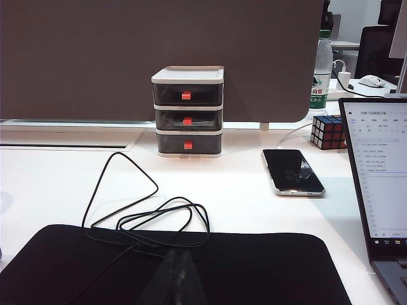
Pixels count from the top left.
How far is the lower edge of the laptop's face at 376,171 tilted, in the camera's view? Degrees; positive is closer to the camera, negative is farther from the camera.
23
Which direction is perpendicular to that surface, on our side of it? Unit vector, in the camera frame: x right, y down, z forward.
[-0.06, -0.40, -0.92]
